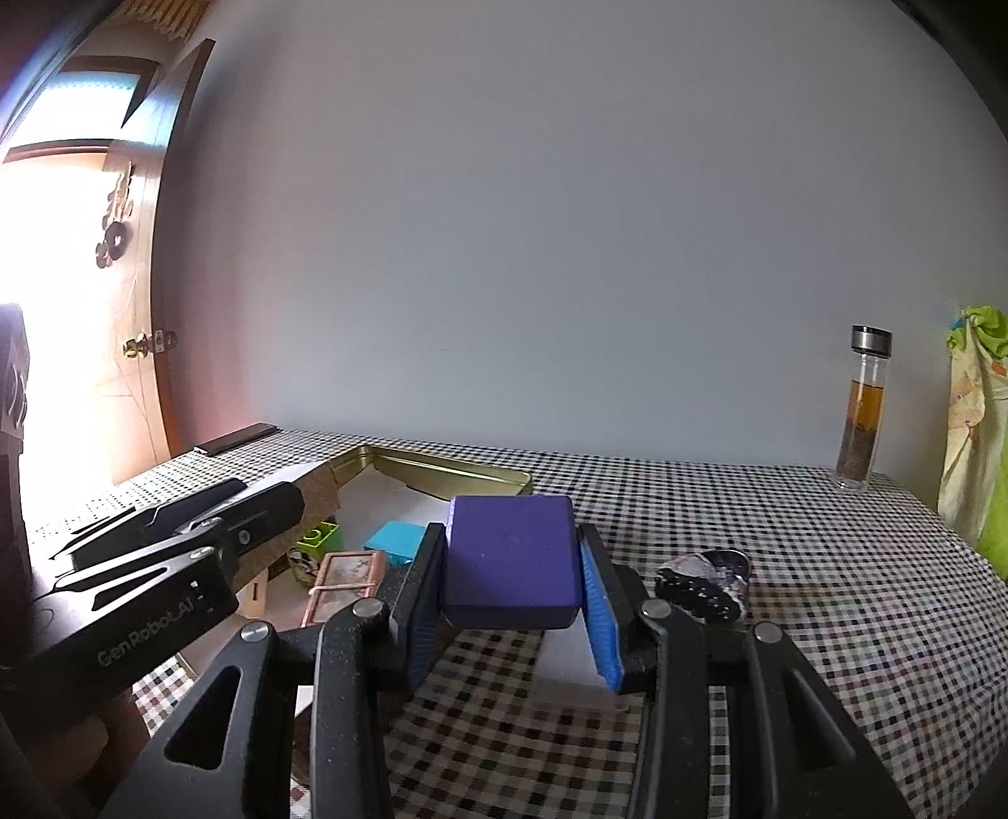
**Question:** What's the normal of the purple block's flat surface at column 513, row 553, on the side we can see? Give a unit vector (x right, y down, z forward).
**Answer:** (-0.04, -0.74, -0.67)

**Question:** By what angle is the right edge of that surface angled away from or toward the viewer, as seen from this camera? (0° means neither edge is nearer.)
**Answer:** toward by 2 degrees

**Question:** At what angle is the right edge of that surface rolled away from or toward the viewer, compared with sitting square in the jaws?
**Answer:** toward by 2 degrees

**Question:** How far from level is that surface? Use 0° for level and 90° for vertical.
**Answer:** 28 degrees

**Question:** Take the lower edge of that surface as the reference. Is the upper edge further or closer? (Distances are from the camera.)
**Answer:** further

